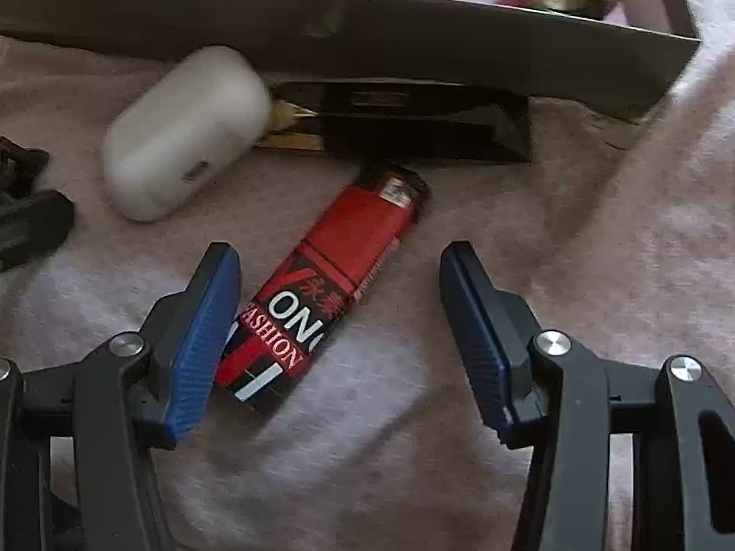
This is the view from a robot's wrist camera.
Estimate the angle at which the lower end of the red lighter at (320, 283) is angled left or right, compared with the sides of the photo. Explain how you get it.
Ends: lower (233, 396); upper (404, 165)
Result: Left by 37 degrees.
